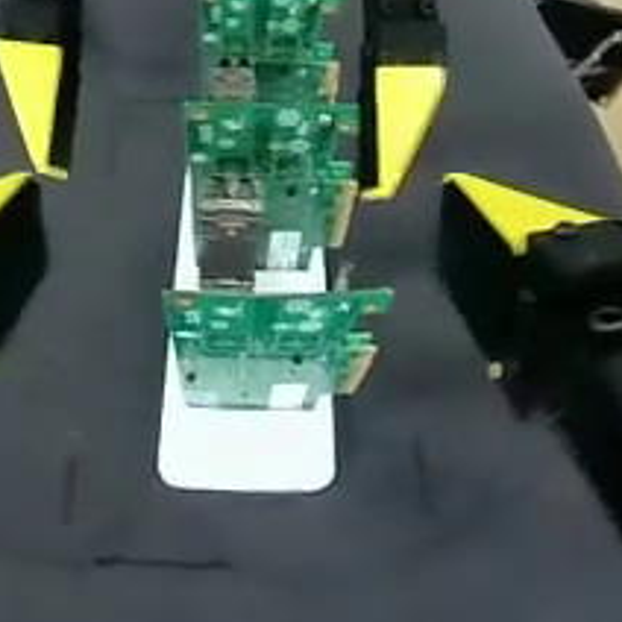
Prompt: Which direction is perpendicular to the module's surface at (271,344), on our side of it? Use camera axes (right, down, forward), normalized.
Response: [0.05, 0.90, -0.43]

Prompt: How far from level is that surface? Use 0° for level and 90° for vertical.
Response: 89°

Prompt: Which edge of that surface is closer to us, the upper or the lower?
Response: the upper edge

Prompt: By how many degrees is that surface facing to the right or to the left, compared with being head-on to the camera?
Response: to the right by 1°

